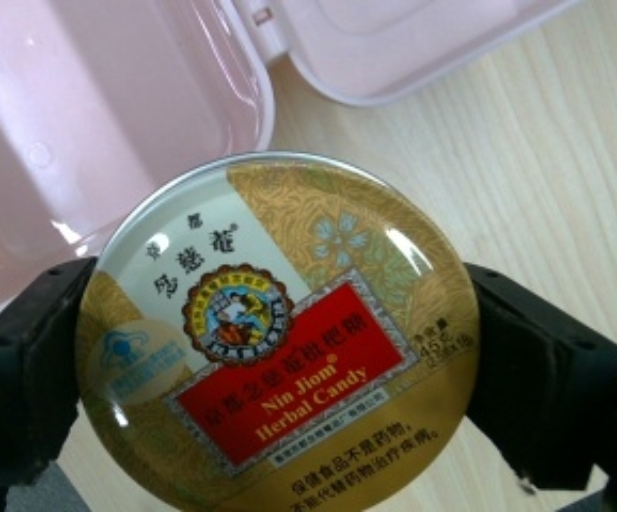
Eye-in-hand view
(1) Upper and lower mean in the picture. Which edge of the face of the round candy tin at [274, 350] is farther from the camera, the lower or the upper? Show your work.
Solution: Normal (right, down, forward): [0.16, 0.21, -0.96]
Result: Lower.
